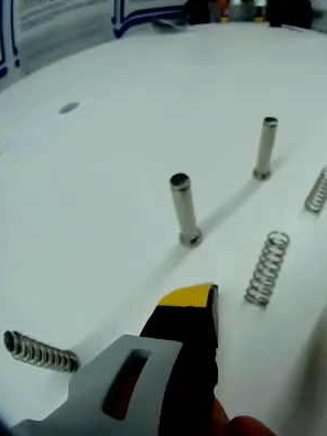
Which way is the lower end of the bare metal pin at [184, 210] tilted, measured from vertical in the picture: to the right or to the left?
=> To the right
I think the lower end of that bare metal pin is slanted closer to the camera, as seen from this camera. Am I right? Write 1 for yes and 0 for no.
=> 0
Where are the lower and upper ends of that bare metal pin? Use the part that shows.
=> [193, 247] and [177, 173]
